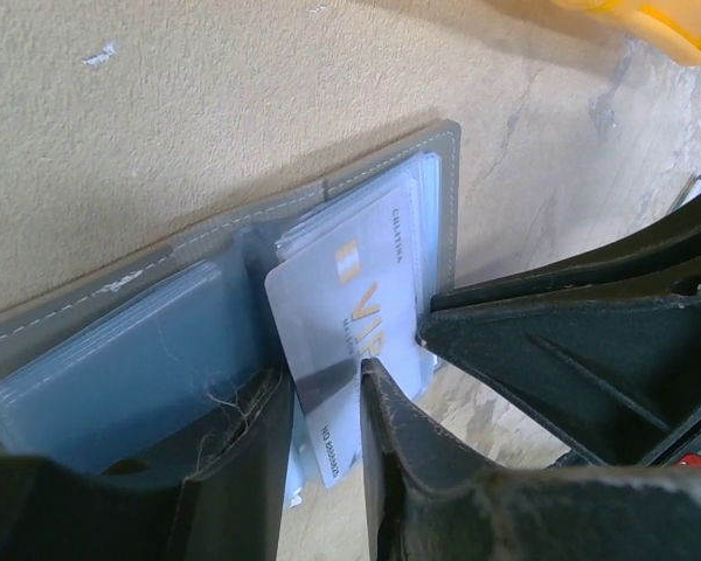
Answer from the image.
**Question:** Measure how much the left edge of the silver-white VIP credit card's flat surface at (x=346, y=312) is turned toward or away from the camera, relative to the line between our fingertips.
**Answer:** 45° toward

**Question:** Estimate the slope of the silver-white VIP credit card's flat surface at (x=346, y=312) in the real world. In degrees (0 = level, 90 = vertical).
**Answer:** 4°

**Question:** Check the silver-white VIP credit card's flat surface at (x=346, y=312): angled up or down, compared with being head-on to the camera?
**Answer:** down

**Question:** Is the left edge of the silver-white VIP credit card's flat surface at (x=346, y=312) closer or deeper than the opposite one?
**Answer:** closer

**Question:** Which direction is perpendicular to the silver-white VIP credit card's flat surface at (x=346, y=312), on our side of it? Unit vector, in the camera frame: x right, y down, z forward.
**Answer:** (0.71, 0.29, -0.64)

